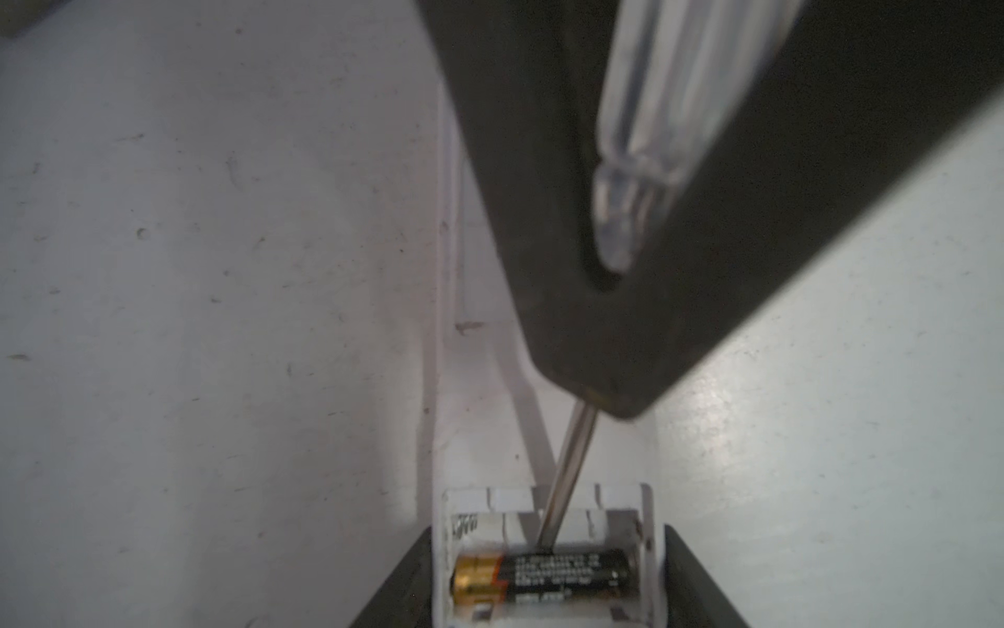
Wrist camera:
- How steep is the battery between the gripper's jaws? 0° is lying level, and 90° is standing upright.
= 0 degrees
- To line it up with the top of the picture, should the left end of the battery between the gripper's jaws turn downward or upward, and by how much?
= Turn it upward by 2 degrees
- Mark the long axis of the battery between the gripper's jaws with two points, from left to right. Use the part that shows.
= column 450, row 582 and column 634, row 574
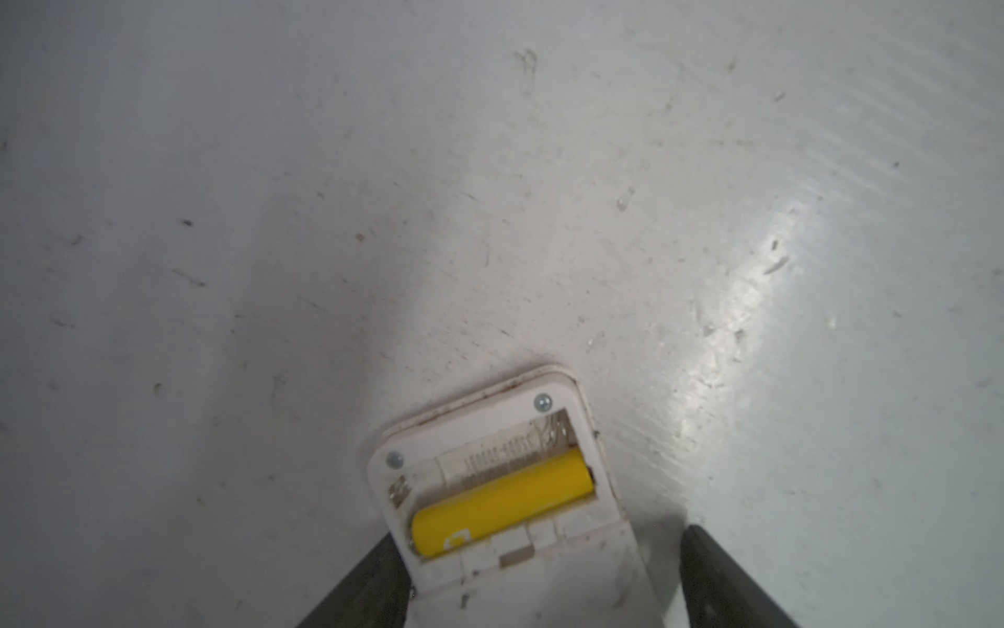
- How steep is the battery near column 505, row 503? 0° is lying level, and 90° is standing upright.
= 4 degrees
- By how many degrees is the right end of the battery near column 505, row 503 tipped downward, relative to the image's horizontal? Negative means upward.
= -23
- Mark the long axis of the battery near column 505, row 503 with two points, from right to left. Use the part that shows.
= column 588, row 468 and column 413, row 543
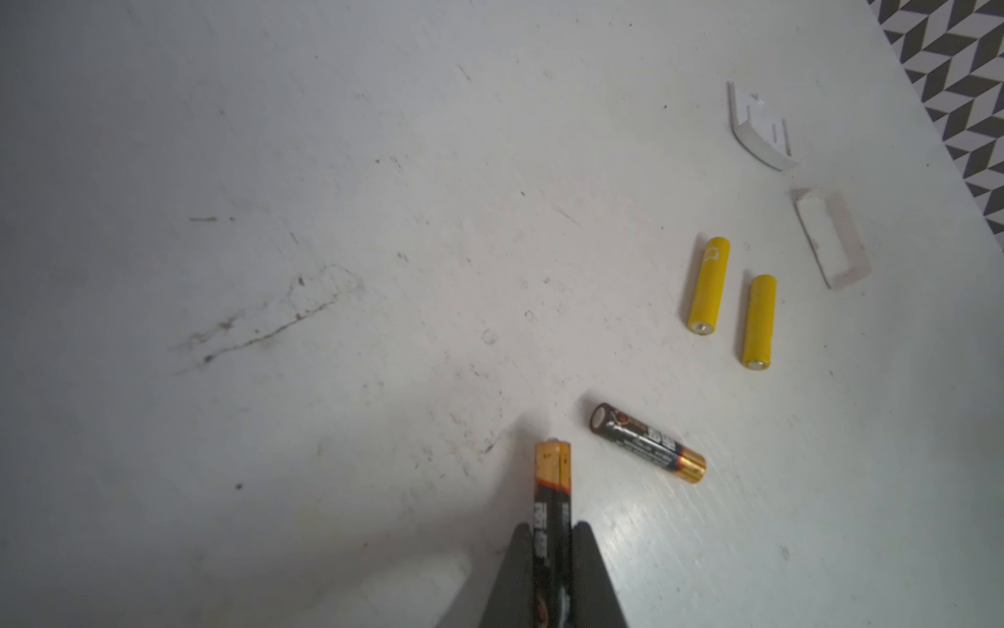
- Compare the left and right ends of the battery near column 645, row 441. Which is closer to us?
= The left end
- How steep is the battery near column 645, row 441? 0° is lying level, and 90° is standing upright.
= 1 degree
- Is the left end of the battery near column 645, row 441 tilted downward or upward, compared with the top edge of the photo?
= Upward
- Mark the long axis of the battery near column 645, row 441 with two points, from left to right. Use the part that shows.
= column 593, row 412 and column 704, row 474
